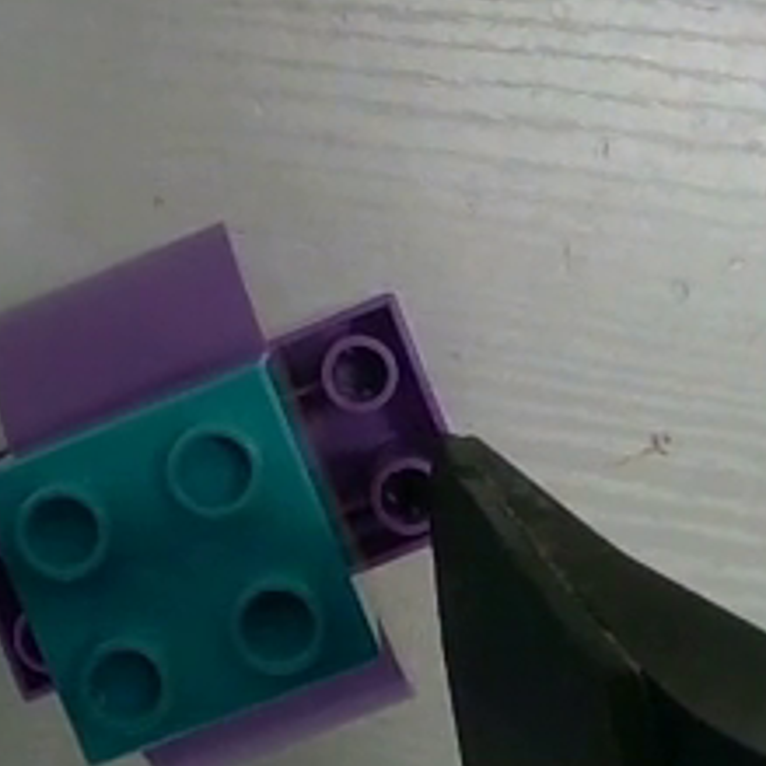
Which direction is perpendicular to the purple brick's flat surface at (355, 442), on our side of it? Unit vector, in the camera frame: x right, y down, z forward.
(0.03, 0.06, -1.00)
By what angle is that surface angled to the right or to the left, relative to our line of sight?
1 degree right
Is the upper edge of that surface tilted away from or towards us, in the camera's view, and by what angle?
6 degrees towards
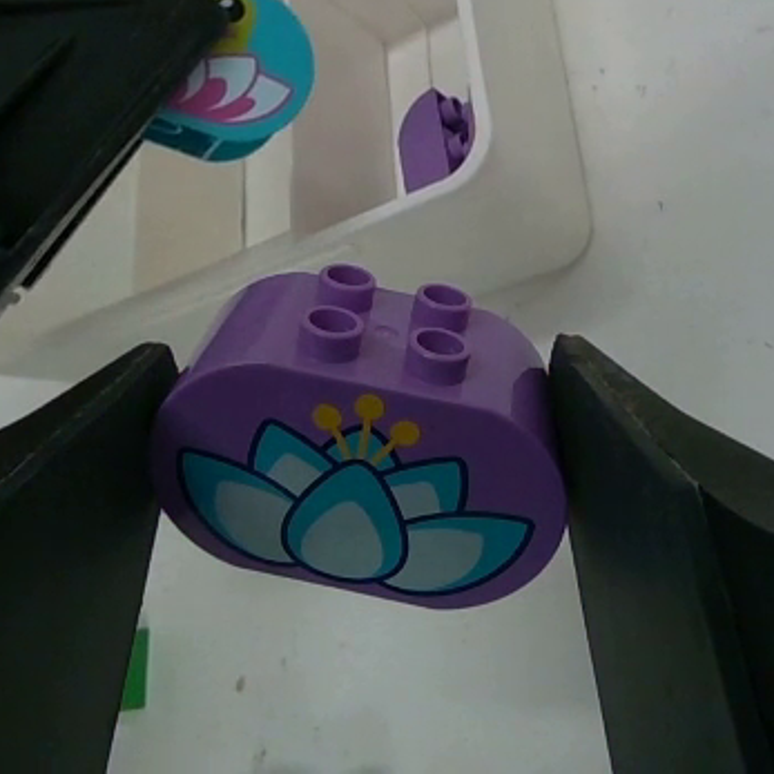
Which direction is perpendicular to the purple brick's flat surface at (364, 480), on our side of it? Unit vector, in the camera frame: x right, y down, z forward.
(-0.10, 0.62, -0.78)
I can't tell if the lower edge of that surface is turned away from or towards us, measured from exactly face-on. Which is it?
away
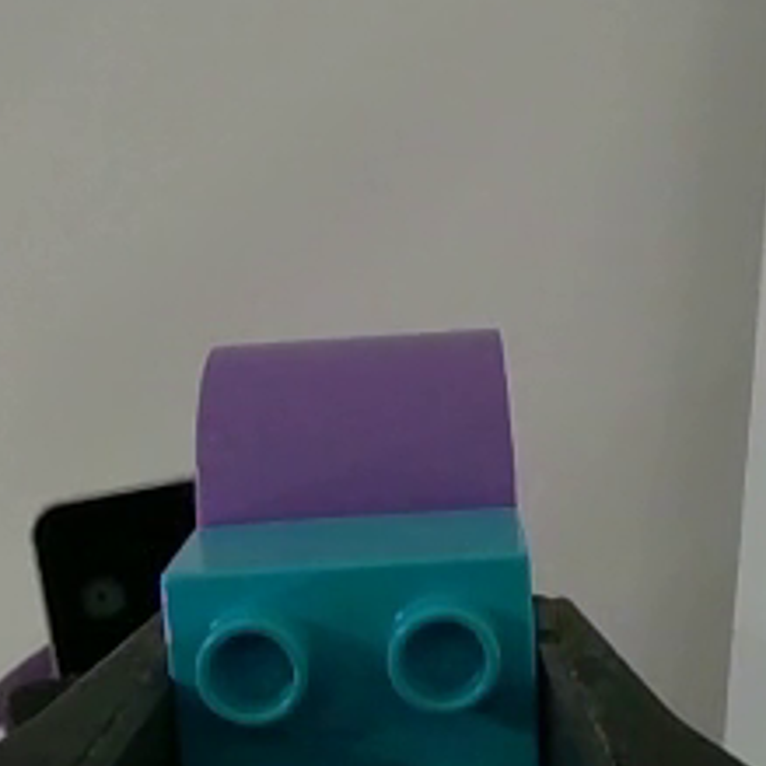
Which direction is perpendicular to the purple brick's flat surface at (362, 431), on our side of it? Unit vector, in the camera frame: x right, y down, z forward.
(0.02, -0.56, -0.83)
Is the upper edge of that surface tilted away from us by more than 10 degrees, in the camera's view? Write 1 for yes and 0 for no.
1
